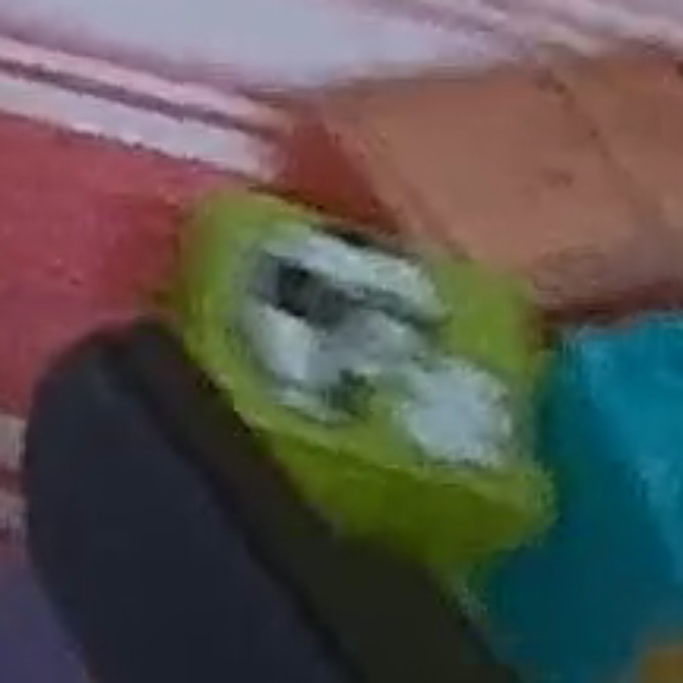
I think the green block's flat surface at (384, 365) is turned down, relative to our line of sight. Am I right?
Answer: no
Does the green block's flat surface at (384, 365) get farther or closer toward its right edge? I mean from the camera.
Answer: farther
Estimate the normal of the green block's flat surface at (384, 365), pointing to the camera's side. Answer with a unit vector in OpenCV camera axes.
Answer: x=0.39, y=-0.64, z=-0.66
